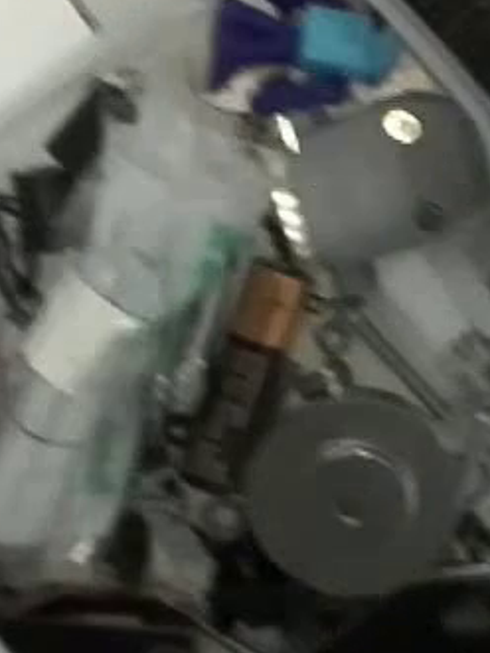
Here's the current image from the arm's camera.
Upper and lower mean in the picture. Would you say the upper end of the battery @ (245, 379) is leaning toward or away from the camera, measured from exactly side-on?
toward
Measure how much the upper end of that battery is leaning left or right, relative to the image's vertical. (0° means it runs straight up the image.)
right by 22 degrees
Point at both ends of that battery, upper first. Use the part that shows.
(289, 270) and (201, 488)
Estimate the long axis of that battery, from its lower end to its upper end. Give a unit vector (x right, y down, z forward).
x=0.35, y=-0.88, z=-0.32
